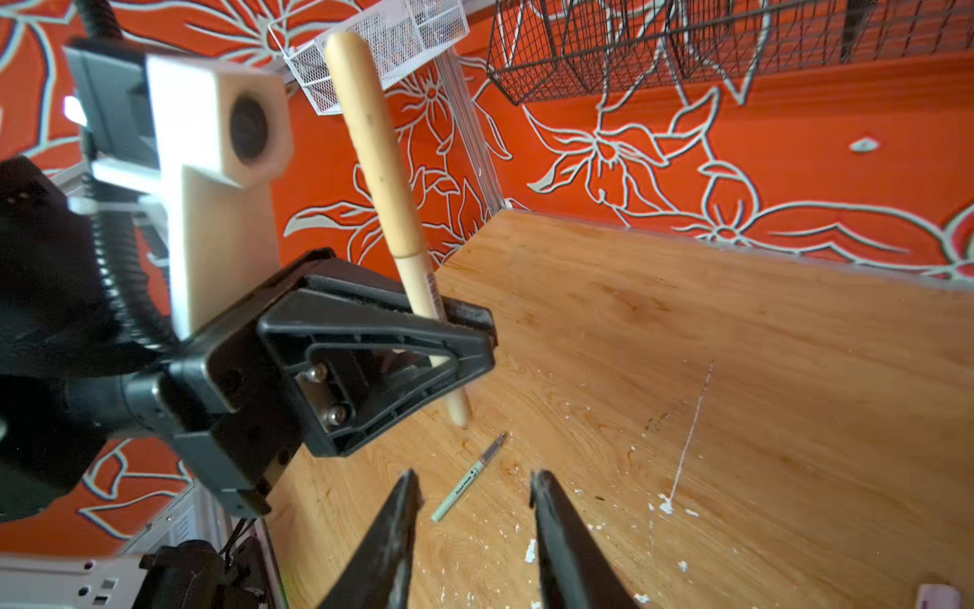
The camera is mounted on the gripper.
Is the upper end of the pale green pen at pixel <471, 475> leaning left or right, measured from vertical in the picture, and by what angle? Right by 40 degrees.
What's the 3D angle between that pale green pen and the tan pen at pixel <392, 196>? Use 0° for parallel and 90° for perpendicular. 78 degrees.
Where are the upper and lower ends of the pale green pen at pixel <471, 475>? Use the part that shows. <506, 433> and <433, 520>
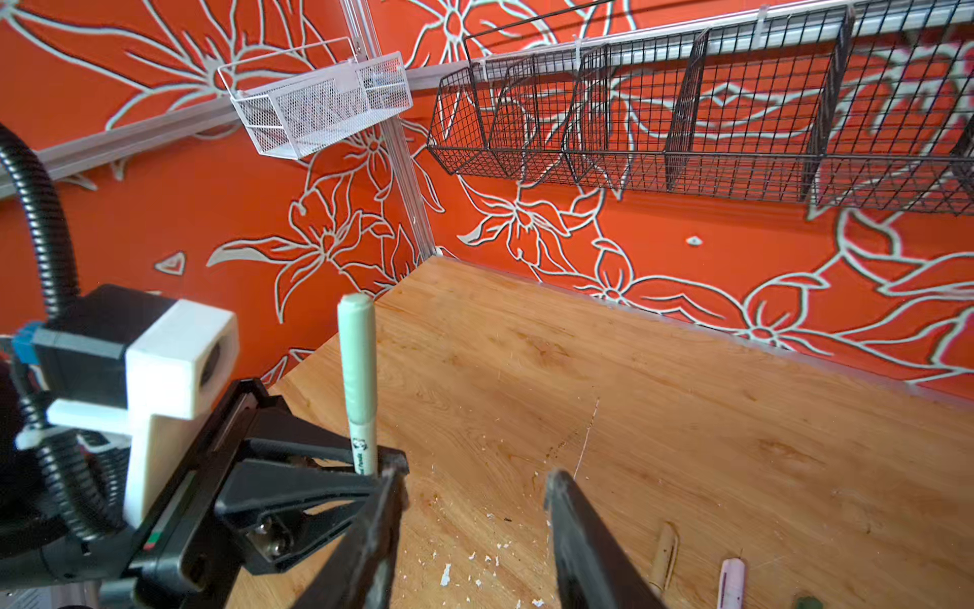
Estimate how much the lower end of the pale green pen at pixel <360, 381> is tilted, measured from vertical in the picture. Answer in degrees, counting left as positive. -3
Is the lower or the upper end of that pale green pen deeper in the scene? Lower.
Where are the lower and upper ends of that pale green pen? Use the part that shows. <366, 476> and <355, 293>
